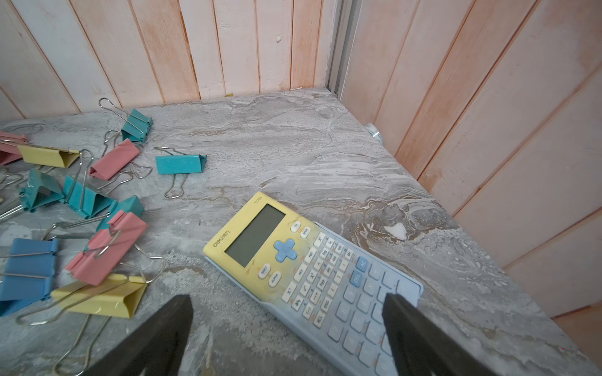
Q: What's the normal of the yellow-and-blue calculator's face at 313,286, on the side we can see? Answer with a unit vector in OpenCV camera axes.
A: x=0.07, y=-0.69, z=-0.72
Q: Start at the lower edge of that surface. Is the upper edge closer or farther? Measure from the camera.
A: farther
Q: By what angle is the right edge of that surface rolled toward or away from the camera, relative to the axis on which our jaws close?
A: away by 1°
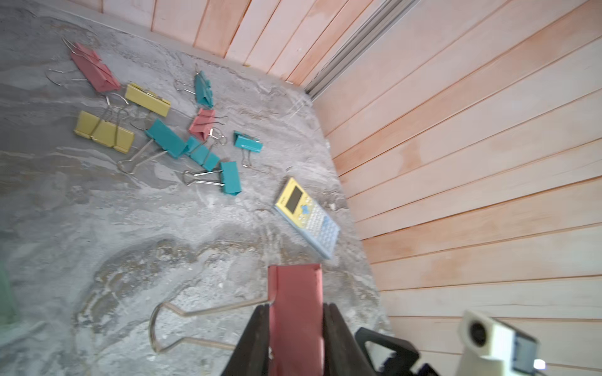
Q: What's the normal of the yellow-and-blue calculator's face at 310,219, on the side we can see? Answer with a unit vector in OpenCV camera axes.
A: x=0.67, y=-0.34, z=-0.66
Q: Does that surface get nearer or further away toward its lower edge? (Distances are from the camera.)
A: nearer
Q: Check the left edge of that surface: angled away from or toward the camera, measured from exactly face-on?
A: toward
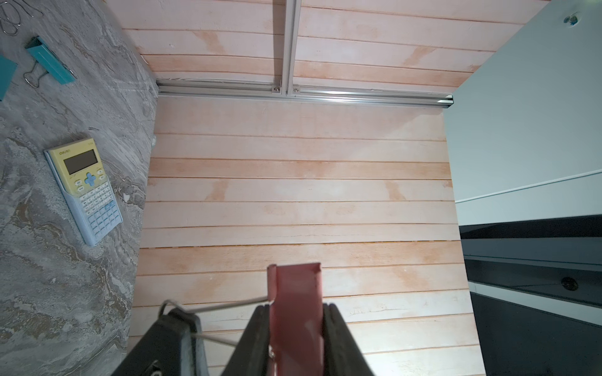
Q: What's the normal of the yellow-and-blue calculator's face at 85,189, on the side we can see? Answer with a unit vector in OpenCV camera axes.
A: x=1.00, y=0.01, z=0.10
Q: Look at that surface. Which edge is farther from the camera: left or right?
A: right
